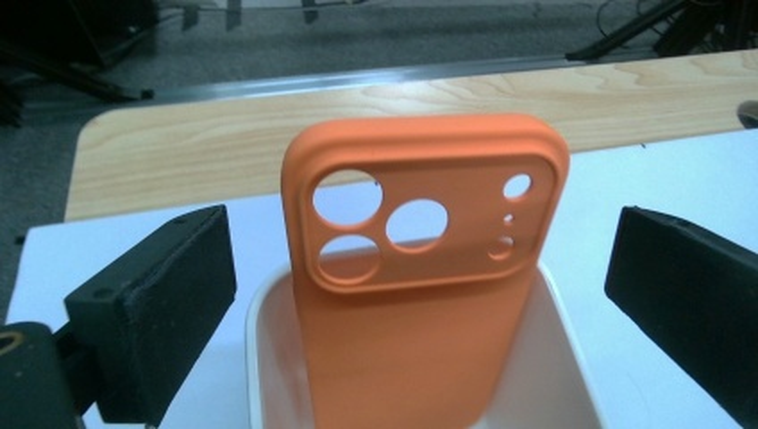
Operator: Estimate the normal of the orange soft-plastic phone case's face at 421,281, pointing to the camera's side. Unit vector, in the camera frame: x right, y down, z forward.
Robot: [0.15, 0.58, -0.80]
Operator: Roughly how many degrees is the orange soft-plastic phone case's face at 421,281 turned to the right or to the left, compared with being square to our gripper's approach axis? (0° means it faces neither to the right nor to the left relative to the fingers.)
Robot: Right by 9 degrees
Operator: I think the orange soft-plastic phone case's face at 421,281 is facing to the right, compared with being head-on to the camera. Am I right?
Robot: Yes
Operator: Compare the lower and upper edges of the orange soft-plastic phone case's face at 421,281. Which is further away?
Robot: Lower
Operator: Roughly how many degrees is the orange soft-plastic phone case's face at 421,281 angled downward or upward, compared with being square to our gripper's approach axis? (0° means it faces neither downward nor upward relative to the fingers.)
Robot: Down by 19 degrees
